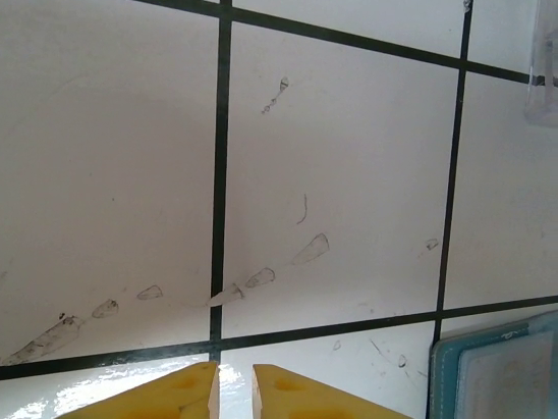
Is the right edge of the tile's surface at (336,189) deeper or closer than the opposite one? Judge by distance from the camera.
deeper
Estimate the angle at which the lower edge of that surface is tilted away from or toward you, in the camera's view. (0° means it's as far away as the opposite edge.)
2 degrees away
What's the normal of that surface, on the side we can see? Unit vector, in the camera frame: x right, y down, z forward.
[0.50, 0.07, -0.86]
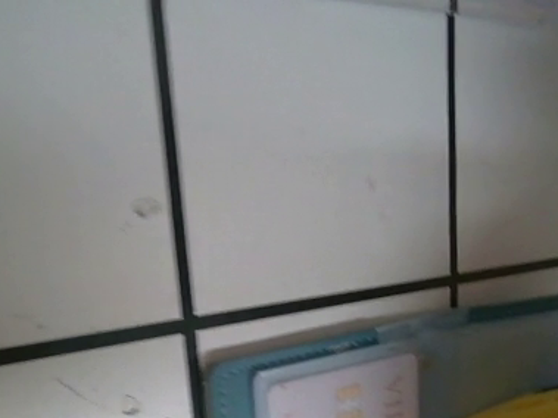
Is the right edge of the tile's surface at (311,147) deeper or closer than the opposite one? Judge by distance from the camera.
deeper
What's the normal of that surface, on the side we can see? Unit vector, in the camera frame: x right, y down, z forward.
[0.55, -0.06, -0.83]
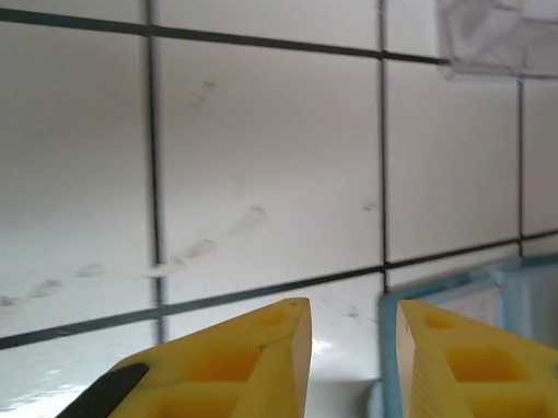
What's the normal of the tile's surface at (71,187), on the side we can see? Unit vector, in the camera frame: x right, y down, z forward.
[0.38, 0.13, -0.92]
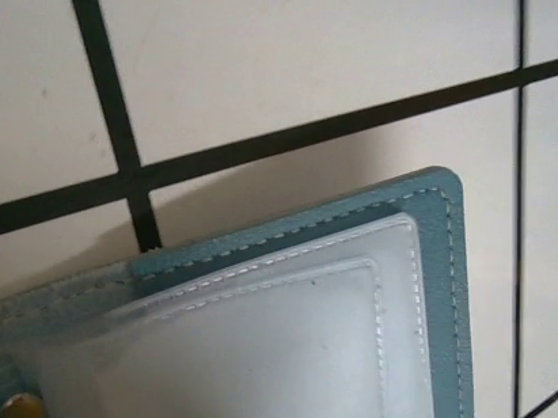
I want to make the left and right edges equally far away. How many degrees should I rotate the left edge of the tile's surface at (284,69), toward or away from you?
turn it 37 degrees away from me
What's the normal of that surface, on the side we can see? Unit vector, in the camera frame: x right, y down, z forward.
[0.59, 0.07, -0.80]
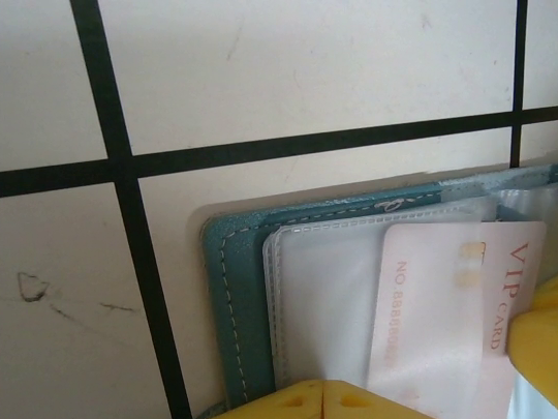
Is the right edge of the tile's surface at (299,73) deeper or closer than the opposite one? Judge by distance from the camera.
deeper
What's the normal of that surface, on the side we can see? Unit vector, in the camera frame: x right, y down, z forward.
[0.37, 0.14, -0.92]
